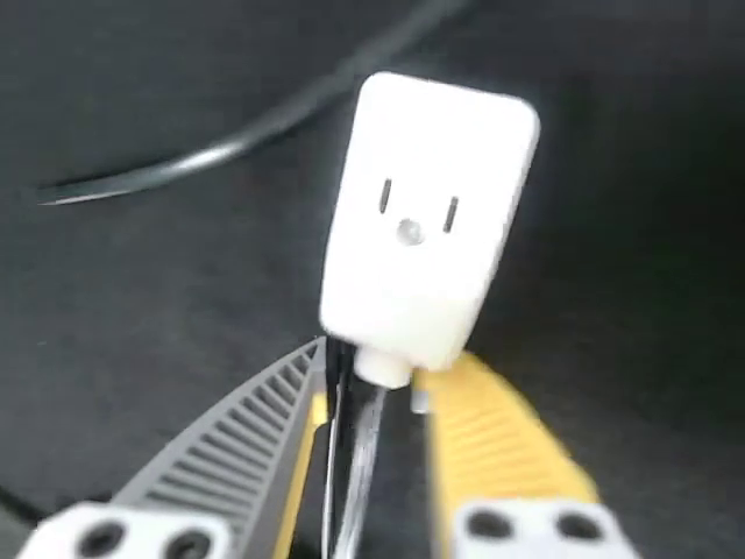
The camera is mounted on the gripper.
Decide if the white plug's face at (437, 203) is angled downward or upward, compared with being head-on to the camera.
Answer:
downward
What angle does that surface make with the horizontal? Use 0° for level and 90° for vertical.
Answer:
2 deg
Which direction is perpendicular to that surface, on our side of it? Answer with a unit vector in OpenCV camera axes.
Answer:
(-0.24, 0.31, -0.92)
